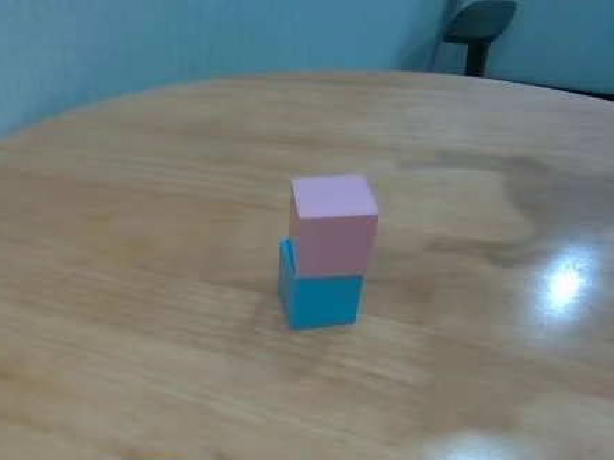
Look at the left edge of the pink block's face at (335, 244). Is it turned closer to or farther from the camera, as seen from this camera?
closer
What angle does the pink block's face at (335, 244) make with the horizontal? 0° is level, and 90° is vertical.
89 degrees
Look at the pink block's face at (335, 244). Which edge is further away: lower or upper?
lower
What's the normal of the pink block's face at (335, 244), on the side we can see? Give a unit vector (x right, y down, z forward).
x=0.17, y=0.57, z=-0.80
